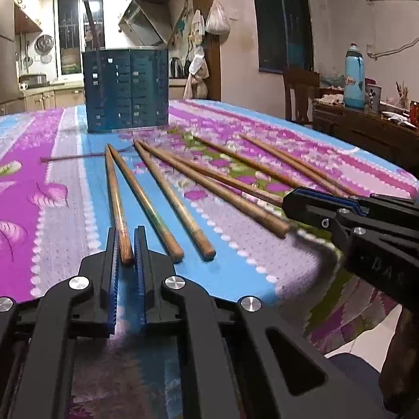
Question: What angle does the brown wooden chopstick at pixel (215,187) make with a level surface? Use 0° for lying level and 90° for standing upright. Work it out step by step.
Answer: Ends: right (287,233); left (141,143)
Axis, left to right (right, down, forward): x=0.61, y=0.45, z=-0.65
Up: x=0.10, y=-0.86, z=-0.50
Result: 0°

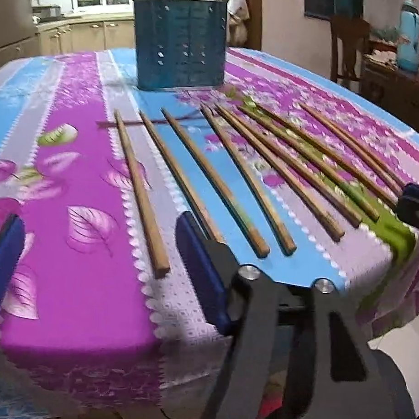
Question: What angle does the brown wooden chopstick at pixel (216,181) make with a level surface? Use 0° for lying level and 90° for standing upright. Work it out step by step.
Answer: Ends: upper (162,108); lower (265,256)
Axis, lower to upper (right, down, forward): x=-0.39, y=-0.64, z=0.66
Up: x=0.15, y=-0.75, z=-0.65
Result: 0°

